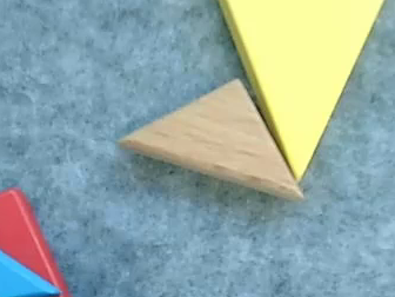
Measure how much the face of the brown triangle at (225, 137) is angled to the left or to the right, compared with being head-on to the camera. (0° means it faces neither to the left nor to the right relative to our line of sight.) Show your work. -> Normal (right, down, forward): x=0.04, y=-0.26, z=-0.96
Result: right by 5°
